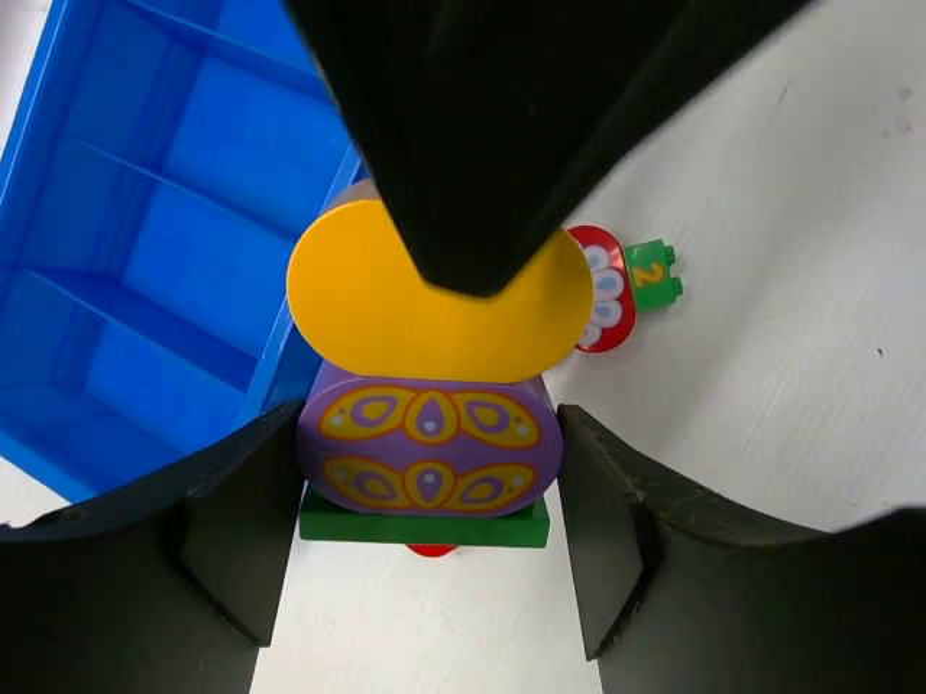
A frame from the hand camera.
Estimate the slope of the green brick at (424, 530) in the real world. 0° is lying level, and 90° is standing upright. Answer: 16 deg.
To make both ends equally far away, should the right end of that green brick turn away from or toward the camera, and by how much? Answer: Turn it 1 deg toward the camera.
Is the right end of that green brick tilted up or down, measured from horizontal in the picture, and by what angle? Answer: 2 deg down.
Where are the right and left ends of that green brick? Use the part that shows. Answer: (549, 533) and (298, 526)
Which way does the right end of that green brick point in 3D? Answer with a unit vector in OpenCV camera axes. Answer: [1.00, 0.04, 0.07]
